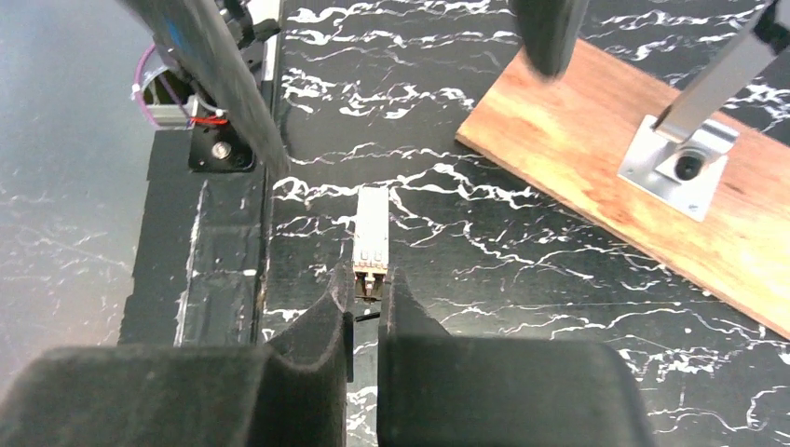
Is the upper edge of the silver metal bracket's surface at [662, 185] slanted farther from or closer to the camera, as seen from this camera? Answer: Farther
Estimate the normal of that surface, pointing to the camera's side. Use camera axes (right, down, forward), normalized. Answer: [0.03, -0.36, -0.93]
